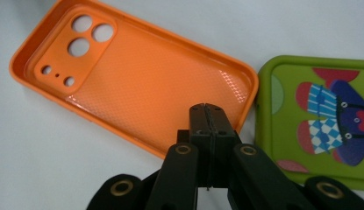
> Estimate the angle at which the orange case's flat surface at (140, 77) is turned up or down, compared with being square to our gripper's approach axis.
32° up
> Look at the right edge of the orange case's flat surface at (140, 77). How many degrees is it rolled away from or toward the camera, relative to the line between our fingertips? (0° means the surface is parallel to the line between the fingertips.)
4° toward
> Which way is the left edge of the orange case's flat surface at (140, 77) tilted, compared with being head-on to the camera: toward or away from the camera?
away
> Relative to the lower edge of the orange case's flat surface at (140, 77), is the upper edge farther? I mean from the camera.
yes
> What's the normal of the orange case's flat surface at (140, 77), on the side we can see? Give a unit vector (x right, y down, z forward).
[-0.08, -0.25, -0.96]
